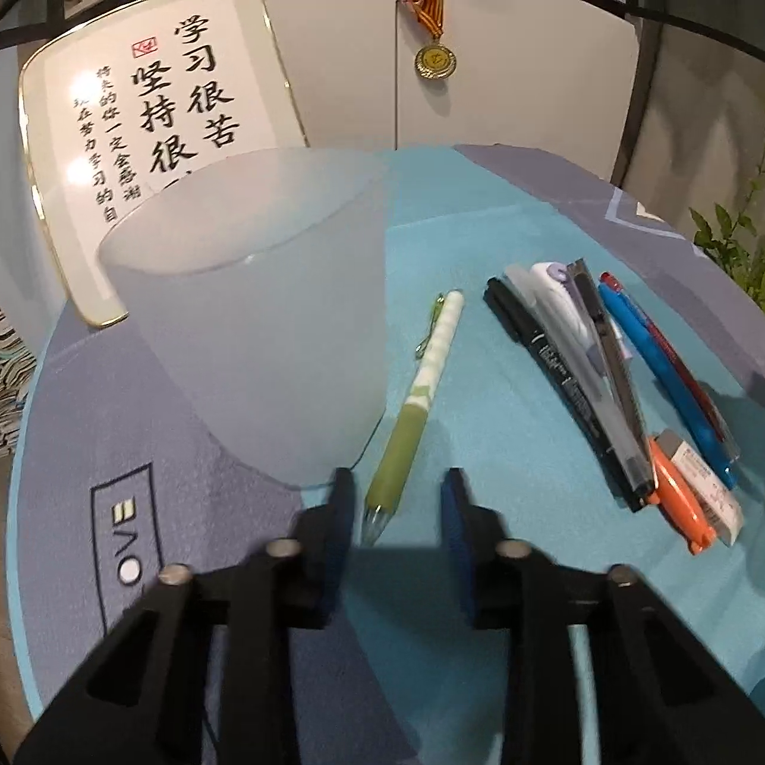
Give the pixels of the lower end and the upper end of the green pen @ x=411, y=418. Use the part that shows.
x=365, y=546 and x=456, y=290
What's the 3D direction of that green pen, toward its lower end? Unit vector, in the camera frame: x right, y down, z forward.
[-0.33, 0.77, -0.55]
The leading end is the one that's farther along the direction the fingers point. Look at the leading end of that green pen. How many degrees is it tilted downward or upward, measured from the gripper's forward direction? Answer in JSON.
{"direction": "up", "degrees": 39}
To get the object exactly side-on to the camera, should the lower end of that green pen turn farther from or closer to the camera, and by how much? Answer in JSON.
{"turn": "farther", "degrees": 35}
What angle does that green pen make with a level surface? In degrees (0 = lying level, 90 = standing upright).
1°.
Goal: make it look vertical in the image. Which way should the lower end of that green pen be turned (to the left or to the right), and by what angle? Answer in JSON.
{"turn": "right", "degrees": 20}
